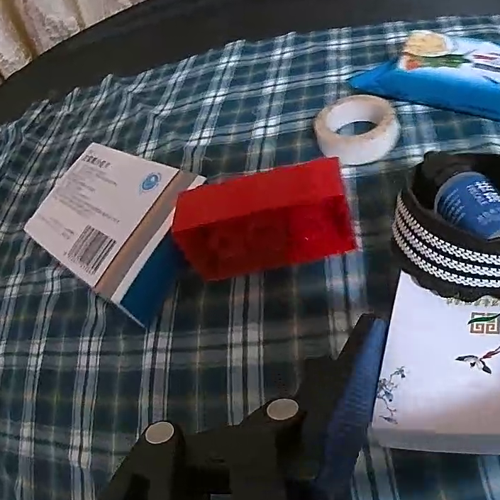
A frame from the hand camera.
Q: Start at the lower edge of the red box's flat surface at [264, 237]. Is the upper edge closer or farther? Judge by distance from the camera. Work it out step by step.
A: Normal (right, down, forward): (-0.03, 0.76, -0.65)
Result: closer
